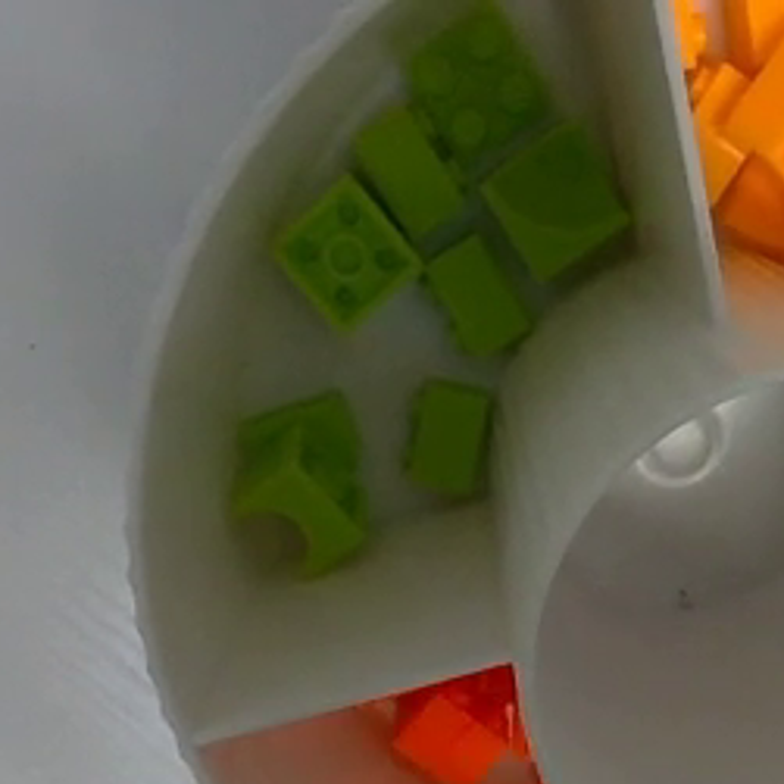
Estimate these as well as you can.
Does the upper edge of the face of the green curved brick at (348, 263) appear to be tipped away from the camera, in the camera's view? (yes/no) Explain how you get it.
Normal (right, down, forward): x=0.14, y=0.33, z=-0.93
Result: no
